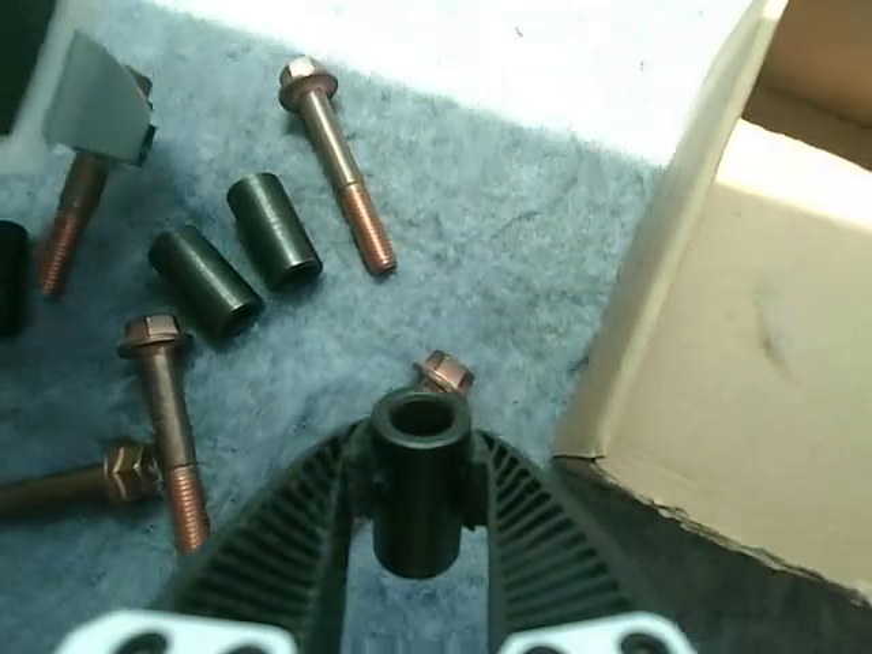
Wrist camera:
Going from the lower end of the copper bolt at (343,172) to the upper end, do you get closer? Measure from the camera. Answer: no
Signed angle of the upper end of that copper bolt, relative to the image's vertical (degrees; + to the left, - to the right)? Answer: 24
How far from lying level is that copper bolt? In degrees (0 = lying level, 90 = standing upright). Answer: 5°
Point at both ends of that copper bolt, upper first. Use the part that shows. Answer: (293,59) and (388,274)
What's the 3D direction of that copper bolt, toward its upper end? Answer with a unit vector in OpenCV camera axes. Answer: [-0.40, -0.91, 0.13]
